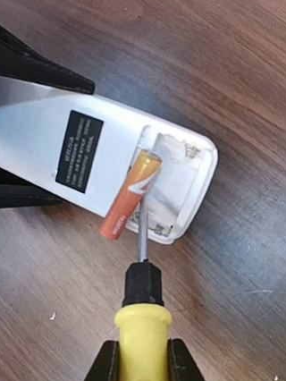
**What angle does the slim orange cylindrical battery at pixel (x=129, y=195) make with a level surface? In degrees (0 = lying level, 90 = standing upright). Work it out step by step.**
Ends: upper (x=153, y=153); lower (x=106, y=237)
Axis, lower to upper (right, down, forward): (0.48, -0.84, -0.27)
Up: (-0.23, -0.17, -0.96)
Result: 17°.

